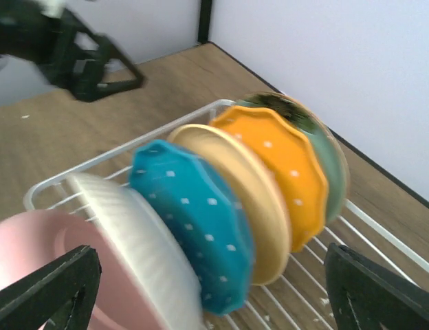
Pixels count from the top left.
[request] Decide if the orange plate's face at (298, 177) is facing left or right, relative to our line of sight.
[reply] Left
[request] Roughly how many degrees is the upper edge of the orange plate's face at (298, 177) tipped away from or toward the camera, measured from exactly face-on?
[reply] 11° toward the camera
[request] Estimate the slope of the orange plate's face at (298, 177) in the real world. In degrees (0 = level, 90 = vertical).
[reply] 70°
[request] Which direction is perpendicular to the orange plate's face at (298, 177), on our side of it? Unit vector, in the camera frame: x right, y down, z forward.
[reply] (-0.73, 0.14, -0.67)
